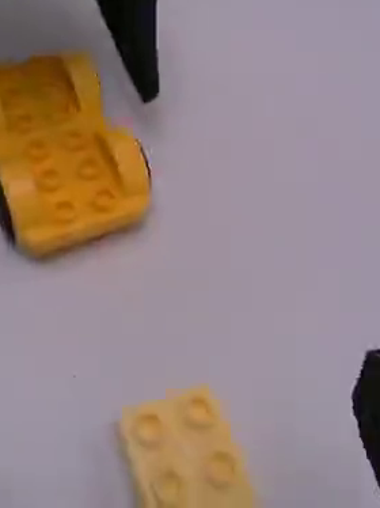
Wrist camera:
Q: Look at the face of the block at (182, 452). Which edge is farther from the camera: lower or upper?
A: upper
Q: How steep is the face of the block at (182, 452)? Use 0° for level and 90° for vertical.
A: 4°
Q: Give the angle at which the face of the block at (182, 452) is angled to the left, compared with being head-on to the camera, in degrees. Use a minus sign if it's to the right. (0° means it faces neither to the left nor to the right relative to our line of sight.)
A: -11
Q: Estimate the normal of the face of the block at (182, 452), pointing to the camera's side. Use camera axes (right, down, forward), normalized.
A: [0.19, -0.53, -0.83]
